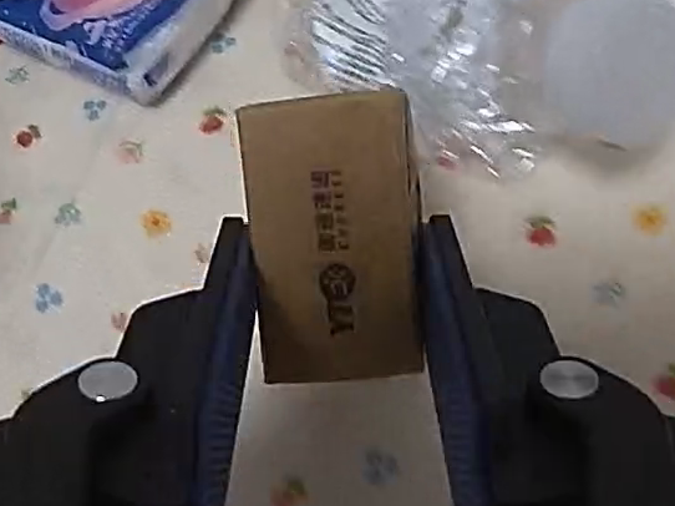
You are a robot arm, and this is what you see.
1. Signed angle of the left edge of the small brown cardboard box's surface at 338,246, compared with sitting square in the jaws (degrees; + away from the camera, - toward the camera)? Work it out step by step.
Normal (right, down, forward): [-0.09, 0.20, -0.98]
Line between the fingertips: [1.00, 0.00, 0.01]
Result: 6
